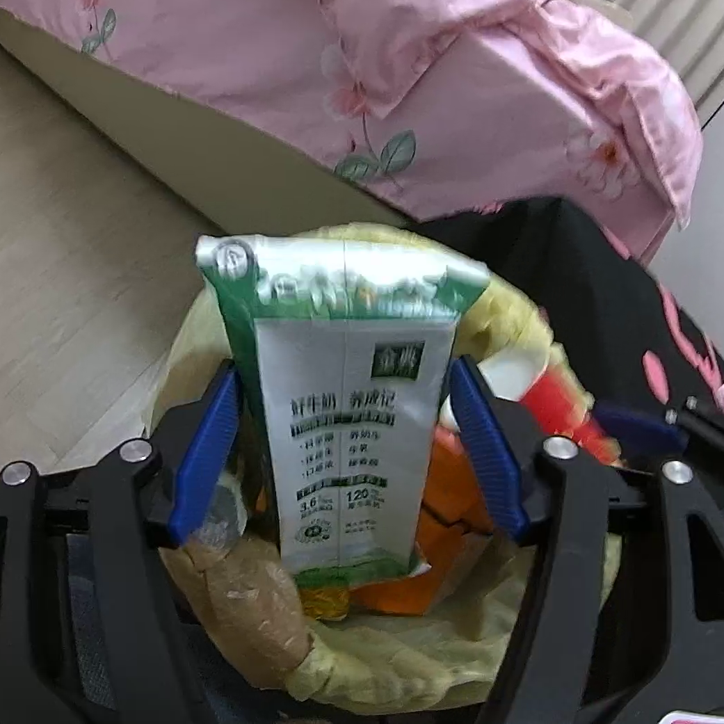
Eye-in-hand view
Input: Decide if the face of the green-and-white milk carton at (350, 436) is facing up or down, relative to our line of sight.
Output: Down
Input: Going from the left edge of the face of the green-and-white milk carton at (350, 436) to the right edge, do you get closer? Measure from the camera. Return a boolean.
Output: False
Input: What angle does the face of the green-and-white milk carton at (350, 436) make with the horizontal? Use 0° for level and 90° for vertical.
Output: 49 deg
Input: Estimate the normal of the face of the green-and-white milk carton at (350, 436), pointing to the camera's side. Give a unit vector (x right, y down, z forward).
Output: x=0.18, y=0.39, z=-0.90
